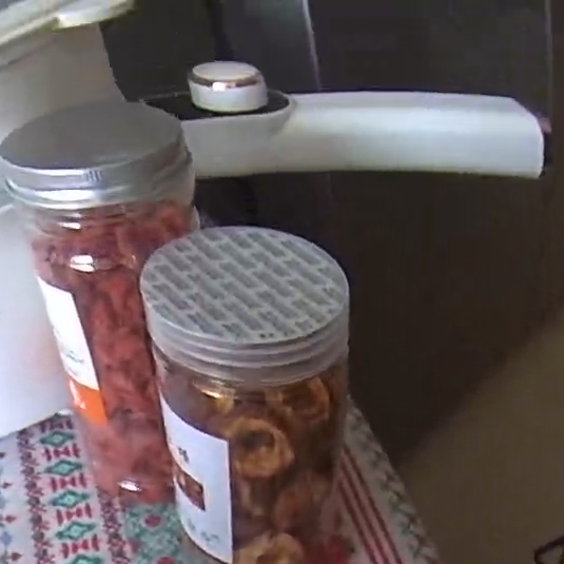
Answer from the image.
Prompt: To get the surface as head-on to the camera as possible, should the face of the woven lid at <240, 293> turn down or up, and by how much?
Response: turn it down by 53°

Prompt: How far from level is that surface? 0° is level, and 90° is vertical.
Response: 5°

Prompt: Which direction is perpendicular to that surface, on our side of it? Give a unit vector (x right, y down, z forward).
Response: (0.02, -0.81, -0.59)

